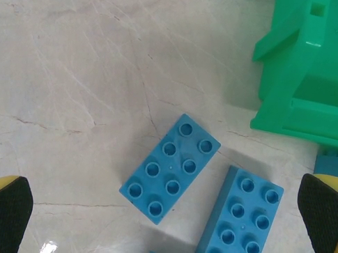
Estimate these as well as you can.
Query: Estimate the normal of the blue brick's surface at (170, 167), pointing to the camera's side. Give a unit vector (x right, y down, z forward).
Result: (0.05, -0.06, -1.00)
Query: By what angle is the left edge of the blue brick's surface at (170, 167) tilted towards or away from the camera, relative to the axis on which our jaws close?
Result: 1 deg towards the camera.
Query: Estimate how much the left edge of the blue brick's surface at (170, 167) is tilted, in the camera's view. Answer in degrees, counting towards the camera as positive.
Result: 3
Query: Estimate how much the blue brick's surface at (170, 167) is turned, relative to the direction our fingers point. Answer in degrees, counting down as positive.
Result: -38
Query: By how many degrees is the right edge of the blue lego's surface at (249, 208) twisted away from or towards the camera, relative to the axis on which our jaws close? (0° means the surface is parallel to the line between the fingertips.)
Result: 0 deg.
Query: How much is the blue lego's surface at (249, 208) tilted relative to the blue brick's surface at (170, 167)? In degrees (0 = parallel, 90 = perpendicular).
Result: 1 deg.
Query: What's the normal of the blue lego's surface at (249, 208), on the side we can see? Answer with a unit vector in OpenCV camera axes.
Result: (0.03, -0.05, -1.00)
